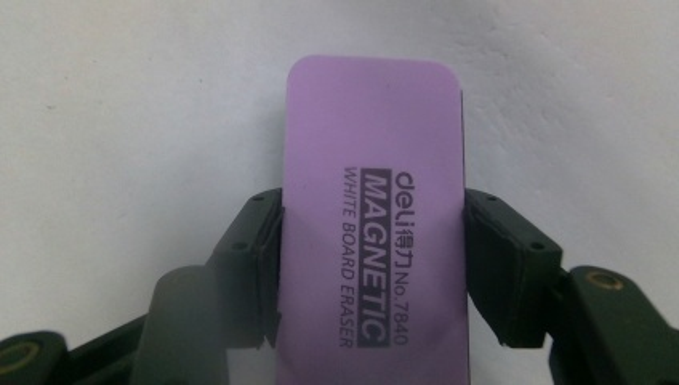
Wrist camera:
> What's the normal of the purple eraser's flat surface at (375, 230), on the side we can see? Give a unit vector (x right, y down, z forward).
(0.04, -0.11, -0.99)
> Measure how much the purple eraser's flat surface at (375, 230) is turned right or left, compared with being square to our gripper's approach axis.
2° right.
